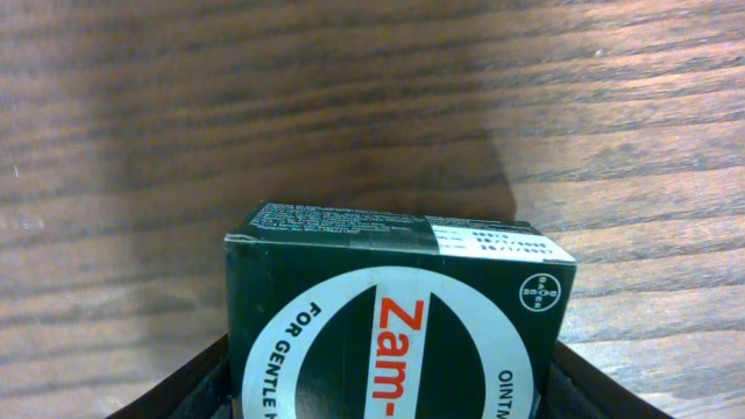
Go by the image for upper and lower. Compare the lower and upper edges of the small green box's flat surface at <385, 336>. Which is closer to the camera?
Upper.
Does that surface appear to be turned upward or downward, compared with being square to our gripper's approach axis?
Up.
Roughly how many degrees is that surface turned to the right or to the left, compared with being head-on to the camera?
4 deg right.
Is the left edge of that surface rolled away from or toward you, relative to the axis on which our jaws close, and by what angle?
2 deg toward.
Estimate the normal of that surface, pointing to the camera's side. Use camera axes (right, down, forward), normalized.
[0.02, 0.25, -0.97]
